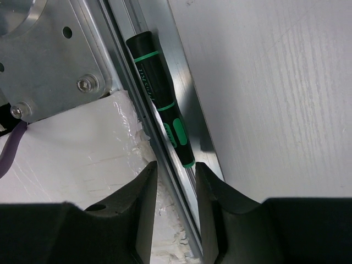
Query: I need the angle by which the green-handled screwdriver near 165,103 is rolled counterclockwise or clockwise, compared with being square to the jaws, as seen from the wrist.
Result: 22° counterclockwise
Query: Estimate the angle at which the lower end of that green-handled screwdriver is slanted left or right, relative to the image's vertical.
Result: 22° right
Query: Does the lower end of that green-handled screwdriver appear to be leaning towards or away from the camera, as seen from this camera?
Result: Away
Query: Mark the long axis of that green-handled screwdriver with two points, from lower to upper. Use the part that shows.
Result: 190,167 and 137,34
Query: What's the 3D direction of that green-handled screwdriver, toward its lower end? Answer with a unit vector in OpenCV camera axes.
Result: [0.35, 0.88, 0.32]
